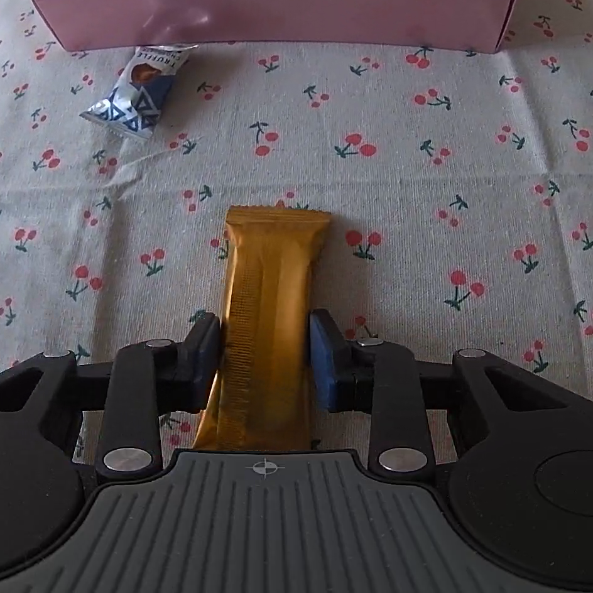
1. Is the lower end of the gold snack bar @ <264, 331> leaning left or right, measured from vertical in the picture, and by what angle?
Left by 4°
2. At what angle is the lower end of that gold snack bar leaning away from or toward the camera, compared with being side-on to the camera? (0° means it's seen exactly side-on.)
Toward by 15°
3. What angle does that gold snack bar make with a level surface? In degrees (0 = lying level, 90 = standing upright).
2°
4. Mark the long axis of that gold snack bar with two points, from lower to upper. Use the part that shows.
<254, 455> and <273, 206>
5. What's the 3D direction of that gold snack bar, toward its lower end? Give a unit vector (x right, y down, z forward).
(-0.04, 0.95, -0.31)
